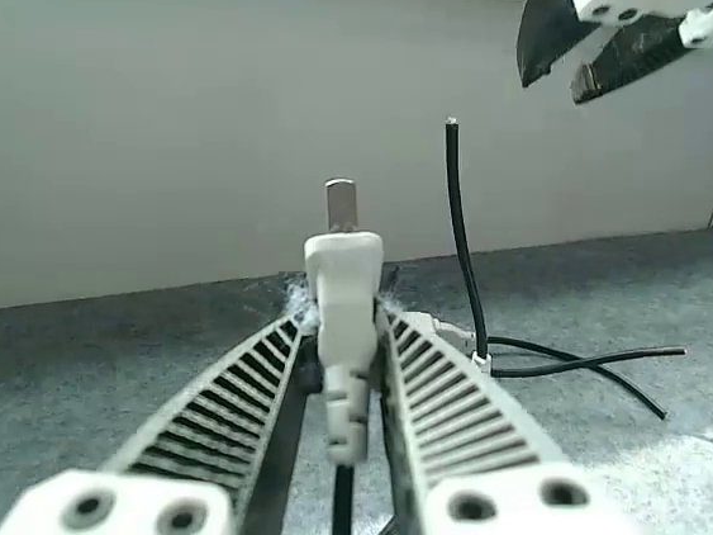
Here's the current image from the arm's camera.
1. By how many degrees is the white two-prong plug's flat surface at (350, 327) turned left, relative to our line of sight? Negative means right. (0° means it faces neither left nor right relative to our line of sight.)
-3
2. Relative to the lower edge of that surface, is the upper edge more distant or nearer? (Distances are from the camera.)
More distant.
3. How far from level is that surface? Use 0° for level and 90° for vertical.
48 deg.
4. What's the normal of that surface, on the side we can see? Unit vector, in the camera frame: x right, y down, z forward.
[0.07, -0.28, -0.96]
